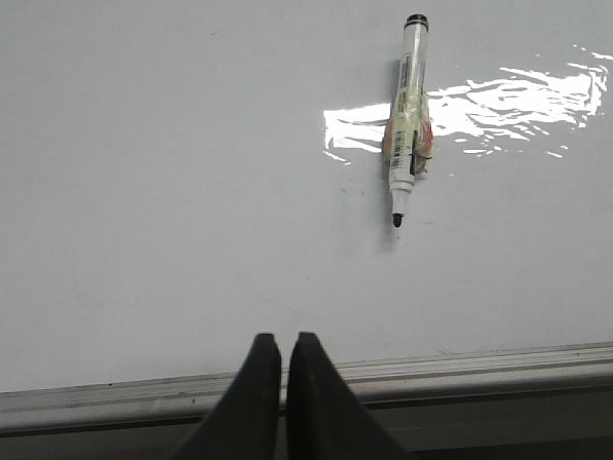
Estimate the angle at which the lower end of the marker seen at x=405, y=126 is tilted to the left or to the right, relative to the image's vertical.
6° left.
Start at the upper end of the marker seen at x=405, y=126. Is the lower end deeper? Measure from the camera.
Nope.
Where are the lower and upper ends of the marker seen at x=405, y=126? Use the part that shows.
x=395, y=227 and x=416, y=14
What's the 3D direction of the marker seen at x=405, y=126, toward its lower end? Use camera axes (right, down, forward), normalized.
x=-0.13, y=0.96, z=-0.25
